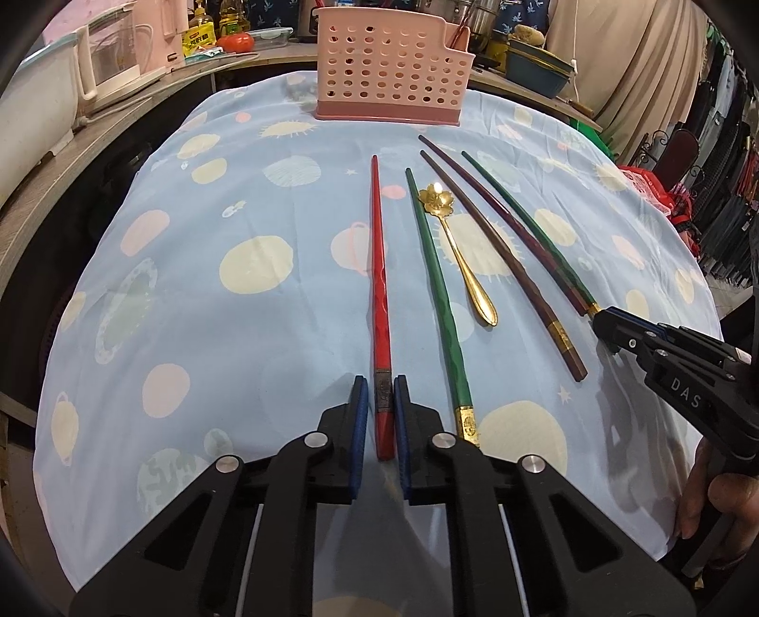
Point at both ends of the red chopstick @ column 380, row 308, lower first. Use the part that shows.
column 386, row 460 and column 374, row 155

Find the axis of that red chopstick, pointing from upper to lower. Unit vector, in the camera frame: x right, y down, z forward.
[0.03, 0.82, -0.57]

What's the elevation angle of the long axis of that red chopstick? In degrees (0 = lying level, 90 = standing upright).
2 degrees

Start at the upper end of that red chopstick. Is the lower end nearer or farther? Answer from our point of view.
Nearer

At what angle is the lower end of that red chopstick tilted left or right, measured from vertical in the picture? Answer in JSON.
{"direction": "right", "degrees": 2}

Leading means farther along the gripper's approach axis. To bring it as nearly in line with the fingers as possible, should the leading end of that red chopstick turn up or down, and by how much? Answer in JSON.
{"turn": "down", "degrees": 39}

